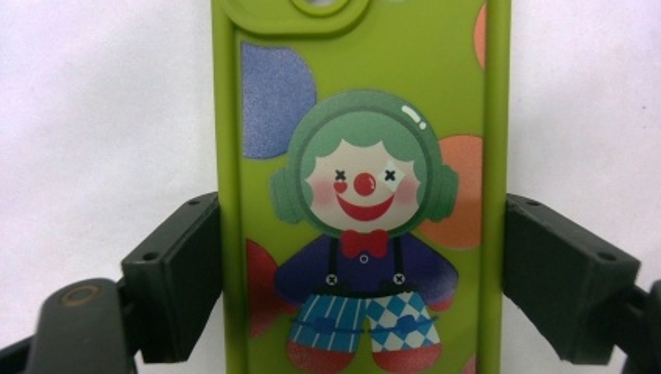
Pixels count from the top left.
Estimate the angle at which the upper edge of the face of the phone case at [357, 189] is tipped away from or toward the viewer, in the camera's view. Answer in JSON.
{"direction": "toward", "degrees": 6}
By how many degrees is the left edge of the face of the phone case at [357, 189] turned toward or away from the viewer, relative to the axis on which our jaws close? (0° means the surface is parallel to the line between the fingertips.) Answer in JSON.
{"direction": "none", "degrees": 0}
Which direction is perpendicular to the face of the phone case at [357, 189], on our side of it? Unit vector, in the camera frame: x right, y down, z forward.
x=0.00, y=0.10, z=-1.00
